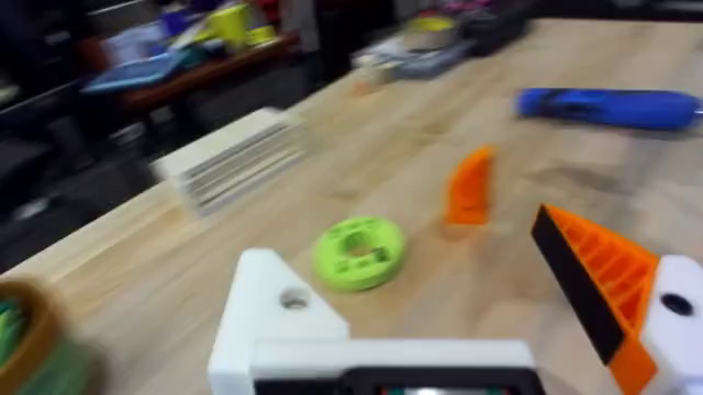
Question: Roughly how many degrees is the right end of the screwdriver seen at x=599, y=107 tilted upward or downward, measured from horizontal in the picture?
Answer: 4° down.

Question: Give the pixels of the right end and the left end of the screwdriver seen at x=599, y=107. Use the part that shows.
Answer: x=700, y=114 and x=517, y=101

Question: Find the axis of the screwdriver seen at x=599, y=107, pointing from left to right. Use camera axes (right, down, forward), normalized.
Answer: x=0.78, y=0.21, z=-0.59

